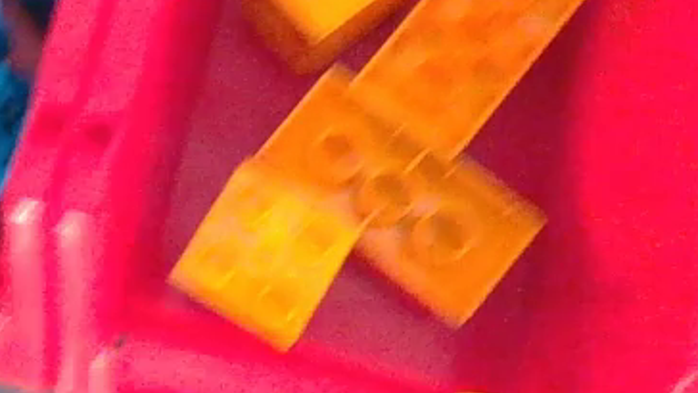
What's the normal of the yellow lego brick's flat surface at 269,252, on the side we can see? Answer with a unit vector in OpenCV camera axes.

(0.17, -0.06, -0.98)

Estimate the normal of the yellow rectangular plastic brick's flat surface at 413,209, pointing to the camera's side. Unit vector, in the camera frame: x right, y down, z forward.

(0.16, -0.19, -0.97)

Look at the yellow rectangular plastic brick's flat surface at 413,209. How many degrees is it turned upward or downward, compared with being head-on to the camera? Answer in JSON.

{"direction": "up", "degrees": 10}

